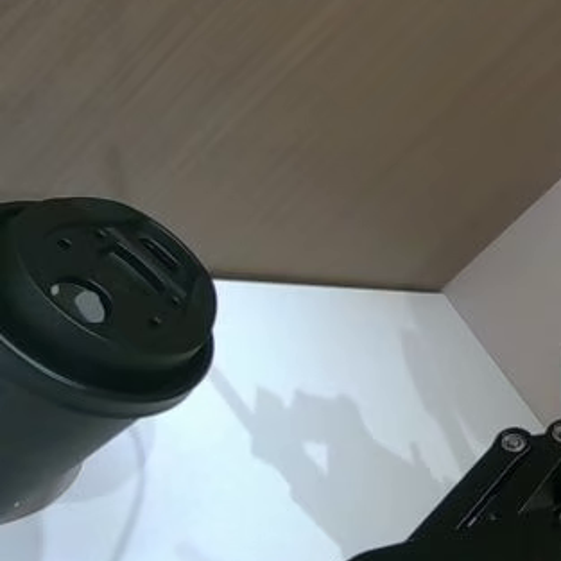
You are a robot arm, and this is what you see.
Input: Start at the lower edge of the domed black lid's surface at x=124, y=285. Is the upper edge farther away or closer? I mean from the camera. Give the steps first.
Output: Normal (right, down, forward): (0.66, -0.56, -0.49)
Result: Farther away.
